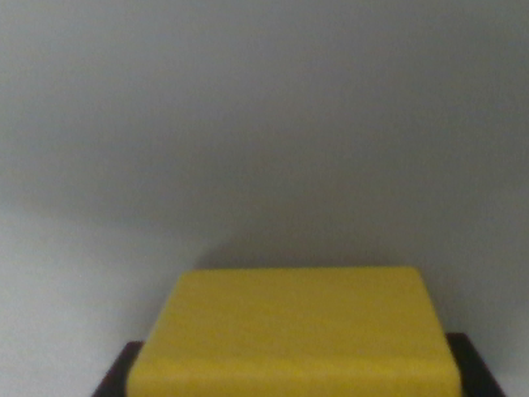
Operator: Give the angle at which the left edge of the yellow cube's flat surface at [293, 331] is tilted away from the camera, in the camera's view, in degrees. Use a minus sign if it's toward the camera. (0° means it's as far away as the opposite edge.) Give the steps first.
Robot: Normal (right, down, forward): x=-0.02, y=-0.96, z=-0.29
Result: 1
